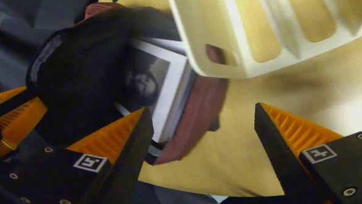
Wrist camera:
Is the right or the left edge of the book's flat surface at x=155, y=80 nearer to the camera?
Right.

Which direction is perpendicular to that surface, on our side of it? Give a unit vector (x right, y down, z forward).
[-0.60, 0.08, -0.79]

